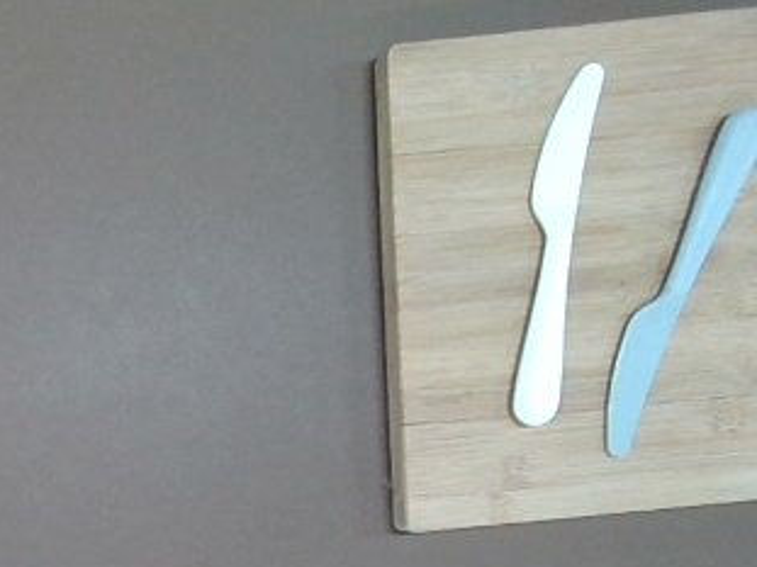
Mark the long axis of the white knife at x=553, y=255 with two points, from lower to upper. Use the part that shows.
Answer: x=537, y=424 and x=573, y=66
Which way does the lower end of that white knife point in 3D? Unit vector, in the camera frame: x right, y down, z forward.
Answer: x=-0.02, y=0.98, z=-0.18
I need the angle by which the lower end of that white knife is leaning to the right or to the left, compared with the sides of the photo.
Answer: 6° to the left.
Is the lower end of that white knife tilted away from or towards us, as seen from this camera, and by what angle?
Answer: 12° towards us.
